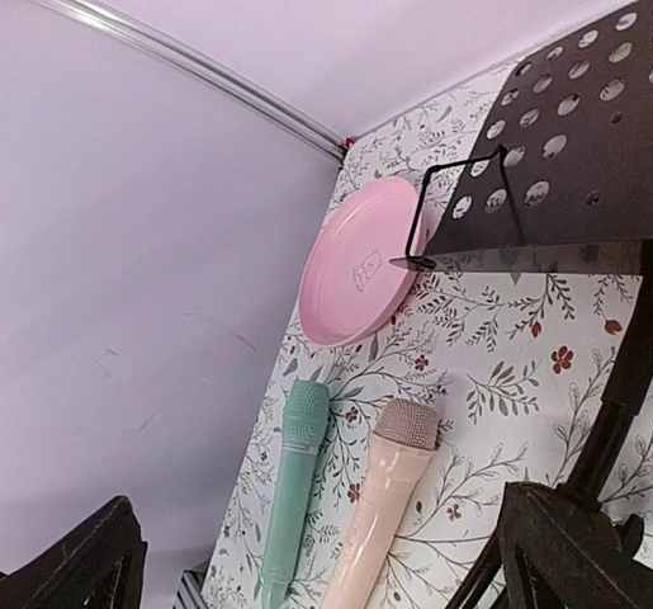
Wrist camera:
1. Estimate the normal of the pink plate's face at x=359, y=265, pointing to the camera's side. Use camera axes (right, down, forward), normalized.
[-0.82, -0.34, -0.46]
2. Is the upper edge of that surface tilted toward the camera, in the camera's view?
No
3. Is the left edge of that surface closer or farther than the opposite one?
Farther
